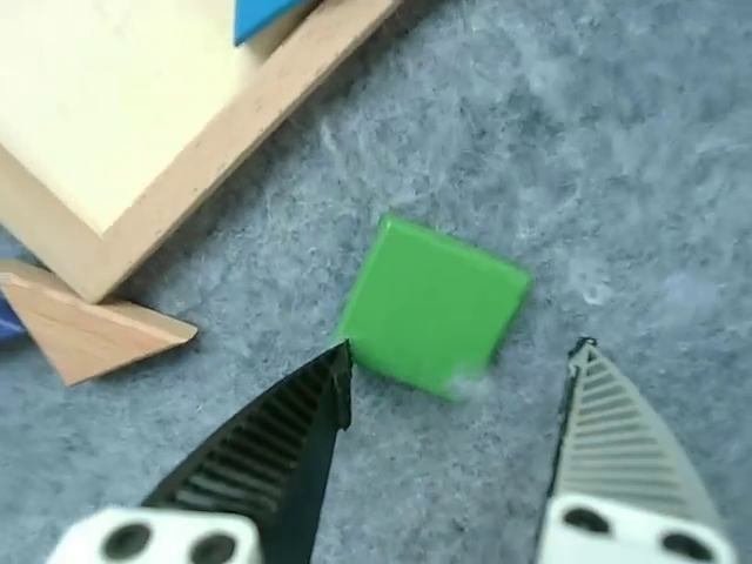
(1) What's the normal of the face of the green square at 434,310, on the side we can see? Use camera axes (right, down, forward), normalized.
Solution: x=-0.11, y=0.28, z=-0.95
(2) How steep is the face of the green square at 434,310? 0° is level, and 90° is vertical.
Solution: 3 degrees.
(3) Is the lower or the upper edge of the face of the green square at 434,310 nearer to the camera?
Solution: Upper.
